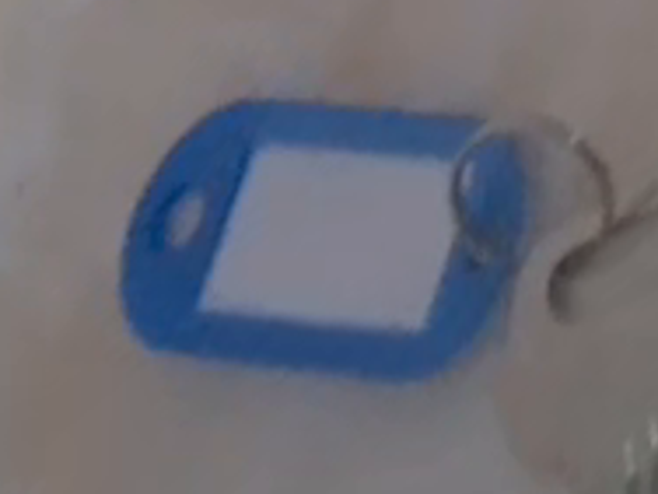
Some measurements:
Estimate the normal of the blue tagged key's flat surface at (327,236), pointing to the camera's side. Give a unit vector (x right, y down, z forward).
[-0.60, -0.17, -0.78]
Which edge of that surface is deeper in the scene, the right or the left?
left
